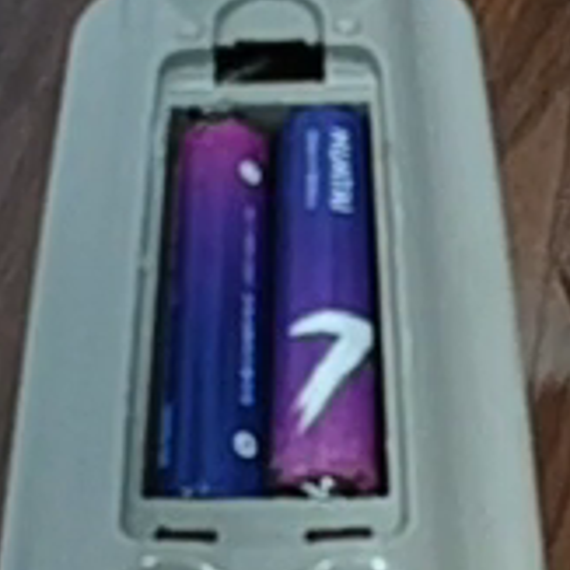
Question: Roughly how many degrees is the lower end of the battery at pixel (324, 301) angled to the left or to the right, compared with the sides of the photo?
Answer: right by 1°

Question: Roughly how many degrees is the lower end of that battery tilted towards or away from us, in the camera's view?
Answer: towards by 35°

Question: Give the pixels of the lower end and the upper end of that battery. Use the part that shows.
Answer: (328, 496) and (318, 107)

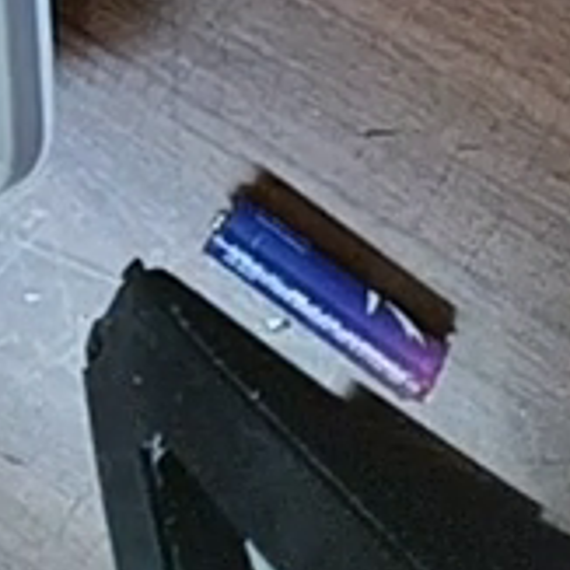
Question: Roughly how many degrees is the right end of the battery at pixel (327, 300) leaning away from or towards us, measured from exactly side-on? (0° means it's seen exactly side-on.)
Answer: away by 8°

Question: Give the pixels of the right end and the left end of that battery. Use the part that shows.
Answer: (437, 382) and (218, 219)

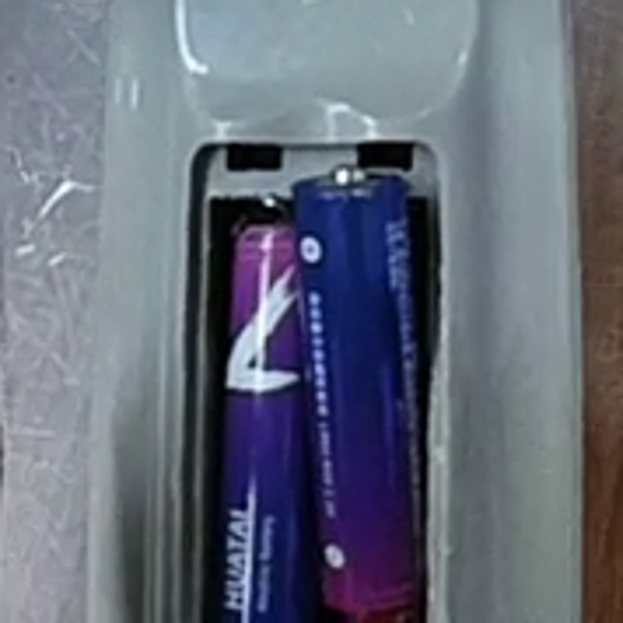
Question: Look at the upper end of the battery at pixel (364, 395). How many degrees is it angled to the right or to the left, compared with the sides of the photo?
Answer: left by 3°

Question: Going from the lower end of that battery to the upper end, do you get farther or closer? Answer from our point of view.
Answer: closer

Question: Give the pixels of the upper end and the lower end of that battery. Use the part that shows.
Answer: (353, 172) and (375, 618)

